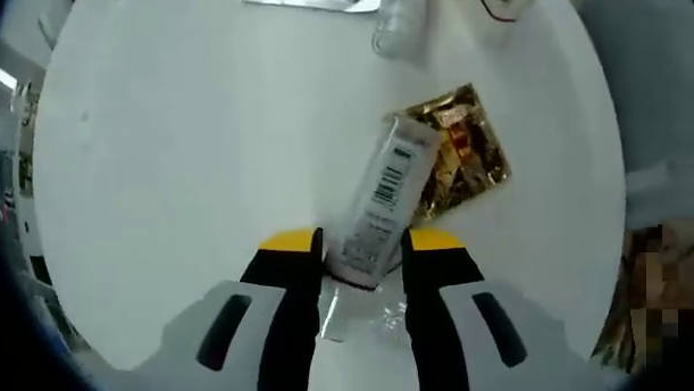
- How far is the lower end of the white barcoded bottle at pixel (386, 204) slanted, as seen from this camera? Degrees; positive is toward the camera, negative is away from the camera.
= -7
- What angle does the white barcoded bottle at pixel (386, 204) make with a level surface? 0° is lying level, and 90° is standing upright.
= 3°
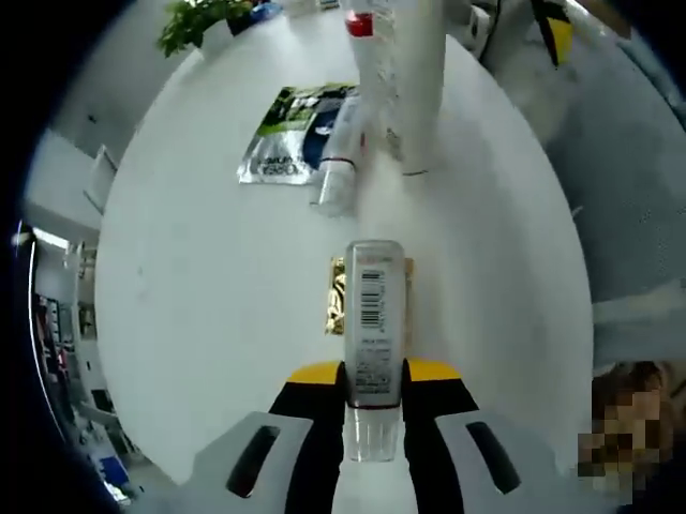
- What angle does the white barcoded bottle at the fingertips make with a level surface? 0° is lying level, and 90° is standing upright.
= 2°
